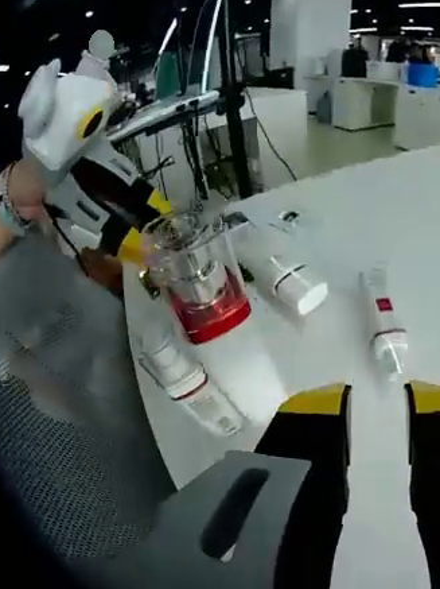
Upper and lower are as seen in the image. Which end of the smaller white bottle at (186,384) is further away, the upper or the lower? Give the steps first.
Ends: upper (143,331); lower (236,431)
Axis, lower to upper (right, down, forward): x=-0.33, y=-0.72, z=-0.61
Result: the lower end

